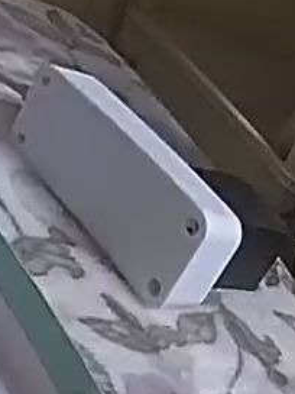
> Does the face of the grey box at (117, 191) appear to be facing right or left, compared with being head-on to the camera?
Left.
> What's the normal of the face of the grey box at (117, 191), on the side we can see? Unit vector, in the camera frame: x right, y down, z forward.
x=-0.60, y=-0.08, z=-0.80
